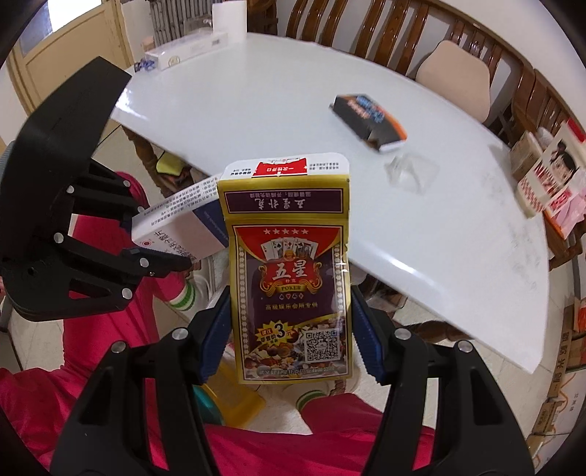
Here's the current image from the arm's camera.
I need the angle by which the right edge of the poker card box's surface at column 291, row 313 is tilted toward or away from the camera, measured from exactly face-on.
2° toward the camera
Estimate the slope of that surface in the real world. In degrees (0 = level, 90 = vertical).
13°
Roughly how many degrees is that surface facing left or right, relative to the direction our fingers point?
2° left
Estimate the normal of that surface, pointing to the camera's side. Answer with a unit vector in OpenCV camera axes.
x=-0.02, y=-0.22, z=-0.97
